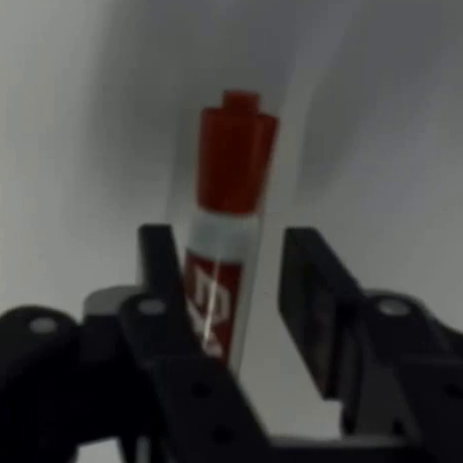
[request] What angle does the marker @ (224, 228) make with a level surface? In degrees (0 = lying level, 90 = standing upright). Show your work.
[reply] Ends: upper (237, 91); lower (212, 367)
Axis, lower to upper (right, down, forward): [0.09, -0.96, -0.28]
Up: [0.27, 0.27, -0.92]
Result: 1°
